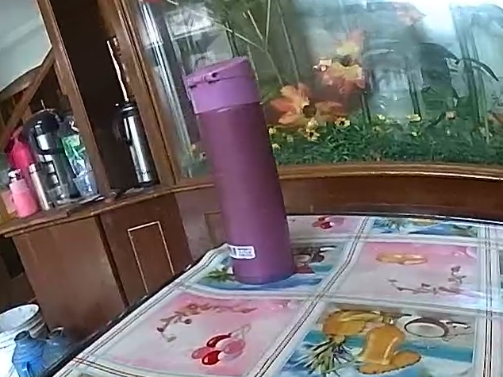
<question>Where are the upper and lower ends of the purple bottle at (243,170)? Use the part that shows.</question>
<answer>(213,62) and (268,282)</answer>
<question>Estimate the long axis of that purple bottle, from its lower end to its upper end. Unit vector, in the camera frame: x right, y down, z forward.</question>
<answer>x=-0.20, y=-0.97, z=-0.16</answer>
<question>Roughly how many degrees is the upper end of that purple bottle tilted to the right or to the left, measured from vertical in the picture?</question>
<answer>14° to the left</answer>
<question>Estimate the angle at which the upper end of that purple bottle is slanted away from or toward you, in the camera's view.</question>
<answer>7° toward me</answer>
